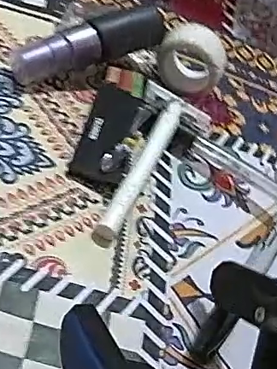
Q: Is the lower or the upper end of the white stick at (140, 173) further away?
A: The upper end
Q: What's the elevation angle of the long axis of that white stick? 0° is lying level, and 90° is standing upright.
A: 10°
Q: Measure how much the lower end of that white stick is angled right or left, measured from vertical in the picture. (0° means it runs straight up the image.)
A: 30° left
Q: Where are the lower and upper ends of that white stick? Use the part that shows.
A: (97, 244) and (179, 101)
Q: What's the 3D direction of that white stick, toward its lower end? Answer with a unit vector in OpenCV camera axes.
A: x=-0.41, y=0.70, z=-0.59
